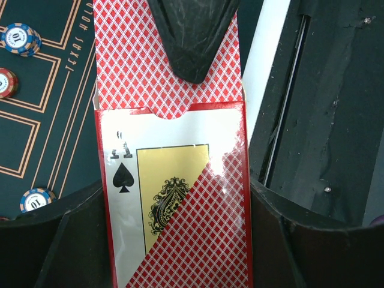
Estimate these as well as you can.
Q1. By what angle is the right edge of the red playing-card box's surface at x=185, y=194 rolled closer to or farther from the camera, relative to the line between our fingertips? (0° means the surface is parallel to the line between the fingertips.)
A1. 3° farther

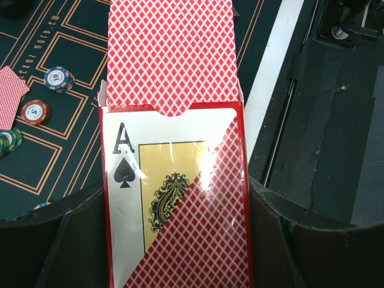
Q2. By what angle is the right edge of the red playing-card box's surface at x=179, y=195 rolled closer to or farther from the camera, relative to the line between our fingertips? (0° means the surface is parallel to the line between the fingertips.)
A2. 5° farther

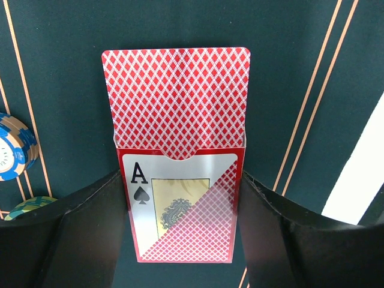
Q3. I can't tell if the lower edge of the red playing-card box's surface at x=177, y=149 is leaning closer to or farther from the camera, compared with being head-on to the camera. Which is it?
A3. Farther

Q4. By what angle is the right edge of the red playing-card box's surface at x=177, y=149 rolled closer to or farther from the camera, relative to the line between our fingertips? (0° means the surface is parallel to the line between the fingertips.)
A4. 1° closer

